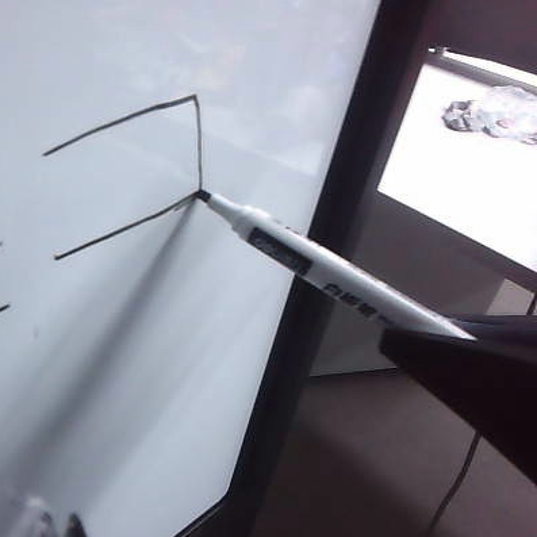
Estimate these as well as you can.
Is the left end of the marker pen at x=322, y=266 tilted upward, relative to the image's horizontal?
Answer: Yep
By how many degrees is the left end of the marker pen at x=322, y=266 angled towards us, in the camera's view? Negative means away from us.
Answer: -3
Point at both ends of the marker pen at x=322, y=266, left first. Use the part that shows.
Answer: x=197, y=193 and x=463, y=350
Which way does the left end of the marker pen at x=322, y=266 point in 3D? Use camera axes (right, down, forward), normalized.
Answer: x=-0.84, y=-0.53, z=0.12
